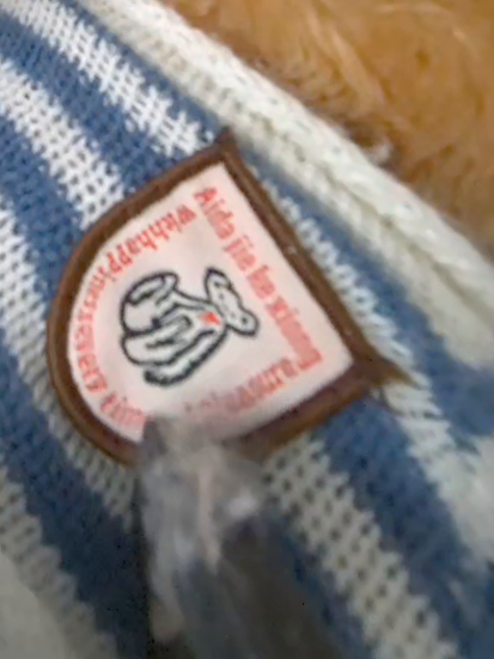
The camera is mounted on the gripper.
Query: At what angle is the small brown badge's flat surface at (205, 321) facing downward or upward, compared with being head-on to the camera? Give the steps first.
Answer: Normal (right, down, forward): [0.18, -0.15, -0.97]
Result: 9° up
